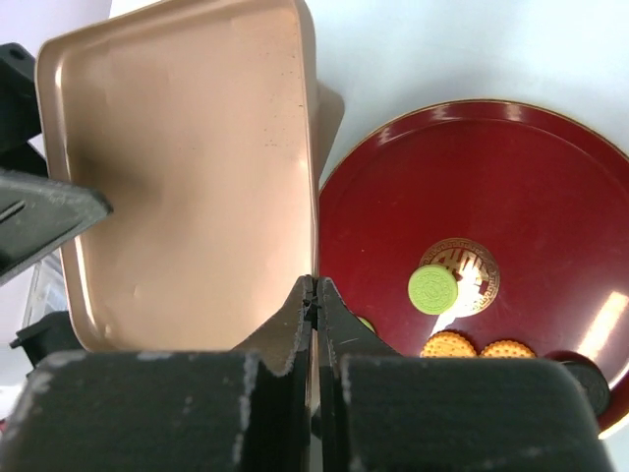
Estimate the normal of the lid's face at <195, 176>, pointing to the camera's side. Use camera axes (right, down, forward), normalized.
x=-0.41, y=0.20, z=-0.89
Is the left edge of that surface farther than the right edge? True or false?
True
